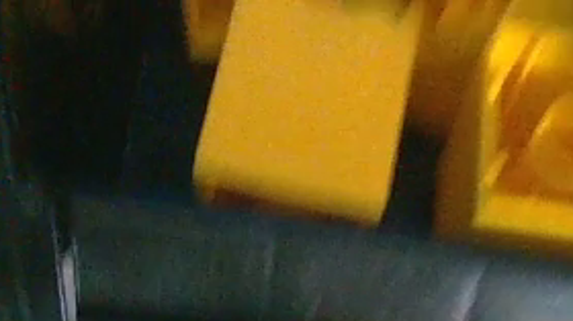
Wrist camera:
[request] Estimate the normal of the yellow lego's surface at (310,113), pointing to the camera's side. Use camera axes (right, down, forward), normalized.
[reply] (0.06, -0.55, -0.84)
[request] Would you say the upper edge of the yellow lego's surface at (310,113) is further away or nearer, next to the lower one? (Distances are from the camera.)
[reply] Further away.
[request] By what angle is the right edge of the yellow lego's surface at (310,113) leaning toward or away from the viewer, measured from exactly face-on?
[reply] Away by 6°.
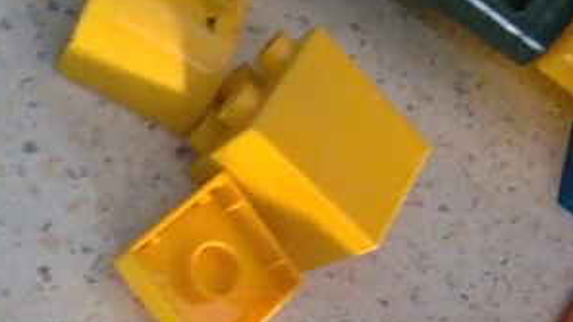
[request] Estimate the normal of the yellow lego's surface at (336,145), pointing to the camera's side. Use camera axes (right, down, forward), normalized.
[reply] (0.51, -0.29, -0.81)
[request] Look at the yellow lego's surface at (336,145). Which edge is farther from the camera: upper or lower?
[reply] Upper.
